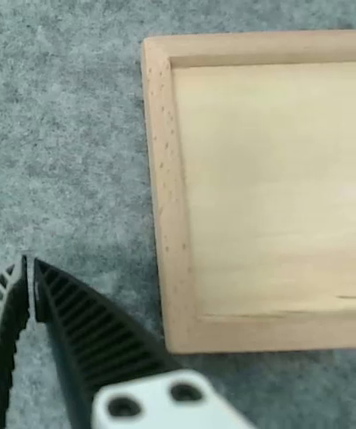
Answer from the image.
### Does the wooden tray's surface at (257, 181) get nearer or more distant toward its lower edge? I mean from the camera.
Nearer.

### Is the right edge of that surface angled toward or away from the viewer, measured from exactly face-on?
Away.

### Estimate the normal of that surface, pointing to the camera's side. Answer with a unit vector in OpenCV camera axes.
[0.24, -0.25, -0.94]

